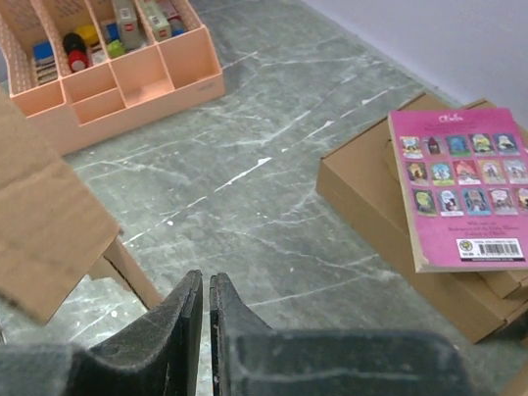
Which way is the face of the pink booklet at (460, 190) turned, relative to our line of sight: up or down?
Up
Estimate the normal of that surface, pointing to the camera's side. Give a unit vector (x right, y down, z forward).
x=-0.04, y=-0.58, z=-0.82
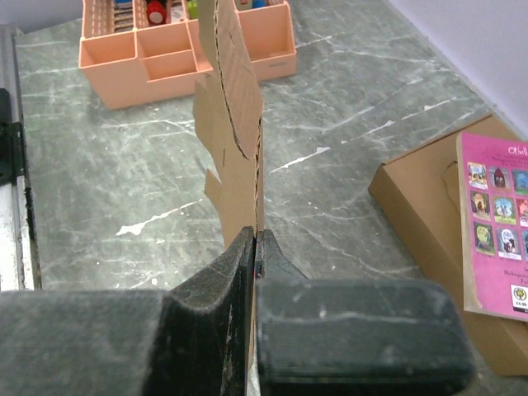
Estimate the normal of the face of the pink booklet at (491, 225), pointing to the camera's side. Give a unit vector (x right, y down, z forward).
x=-0.01, y=-0.44, z=-0.90
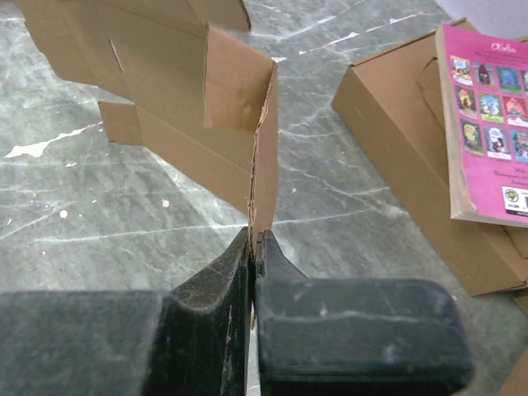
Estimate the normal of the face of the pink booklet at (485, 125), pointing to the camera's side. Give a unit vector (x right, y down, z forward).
x=0.13, y=-0.36, z=-0.92
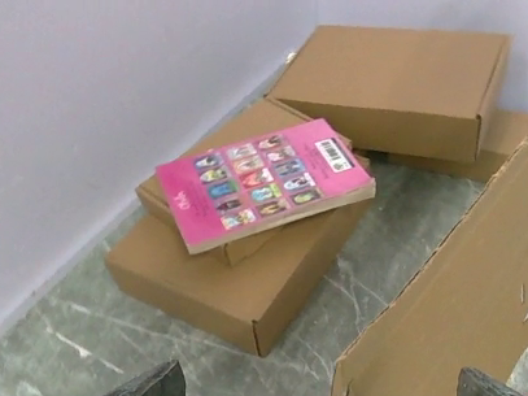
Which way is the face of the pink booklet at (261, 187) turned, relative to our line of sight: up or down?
Up
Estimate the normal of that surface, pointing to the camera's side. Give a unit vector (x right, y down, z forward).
x=-0.09, y=-0.73, z=-0.68
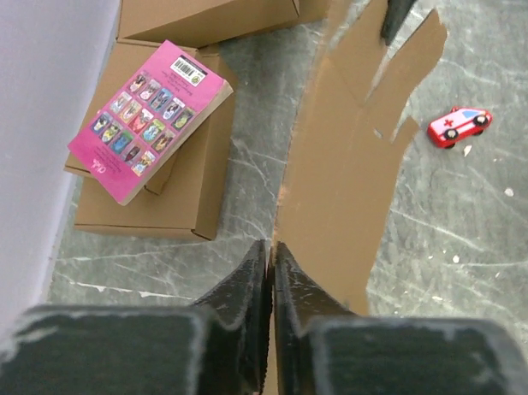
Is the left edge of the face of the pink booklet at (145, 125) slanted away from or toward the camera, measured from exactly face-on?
Away from the camera
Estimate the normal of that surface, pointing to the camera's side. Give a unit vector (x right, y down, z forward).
x=-0.24, y=-0.28, z=-0.93
